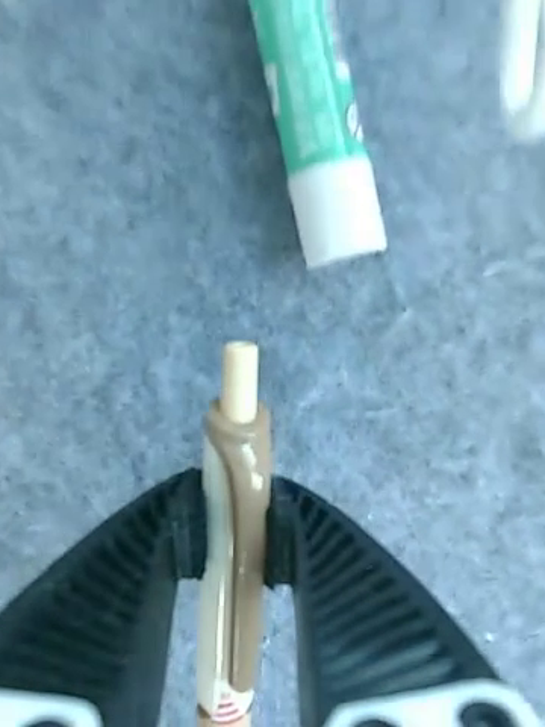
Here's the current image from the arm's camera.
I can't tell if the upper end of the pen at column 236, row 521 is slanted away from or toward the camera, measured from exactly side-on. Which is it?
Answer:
toward the camera
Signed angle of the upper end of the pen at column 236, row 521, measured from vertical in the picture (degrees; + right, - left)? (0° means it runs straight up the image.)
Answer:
3
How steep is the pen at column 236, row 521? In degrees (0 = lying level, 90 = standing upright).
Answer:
10 degrees
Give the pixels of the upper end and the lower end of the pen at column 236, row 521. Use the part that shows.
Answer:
column 245, row 341 and column 226, row 726
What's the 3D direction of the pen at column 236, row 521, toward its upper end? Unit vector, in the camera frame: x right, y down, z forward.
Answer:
(0.06, -0.97, -0.22)
